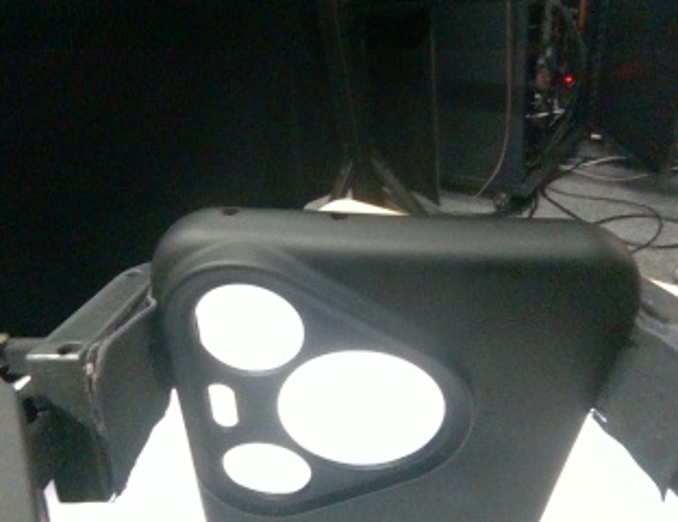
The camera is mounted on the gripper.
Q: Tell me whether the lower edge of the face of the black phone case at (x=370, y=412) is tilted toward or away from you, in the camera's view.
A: Away
